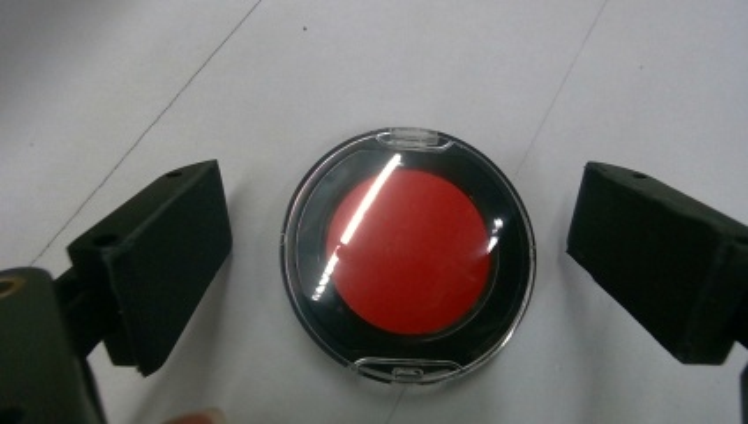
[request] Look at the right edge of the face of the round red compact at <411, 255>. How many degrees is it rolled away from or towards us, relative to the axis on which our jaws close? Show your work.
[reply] Normal (right, down, forward): x=0.05, y=-0.24, z=-0.97
Line between the fingertips: x=1.00, y=0.00, z=0.00
Result: 3° away.
